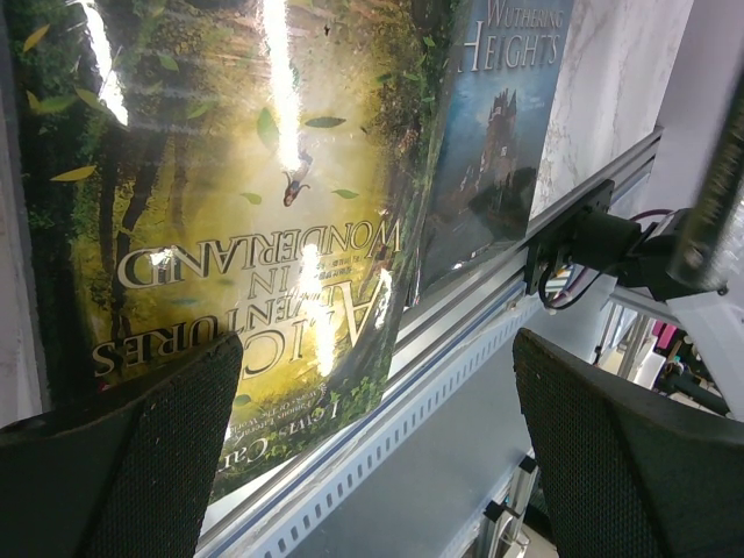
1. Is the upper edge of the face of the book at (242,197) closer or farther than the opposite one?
Closer
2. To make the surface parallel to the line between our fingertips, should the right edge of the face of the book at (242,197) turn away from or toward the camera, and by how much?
Turn it toward the camera by 47°
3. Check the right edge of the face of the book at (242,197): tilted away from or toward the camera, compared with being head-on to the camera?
Away from the camera
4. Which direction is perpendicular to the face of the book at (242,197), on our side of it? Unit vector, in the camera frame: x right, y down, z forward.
[0.72, 0.38, -0.58]
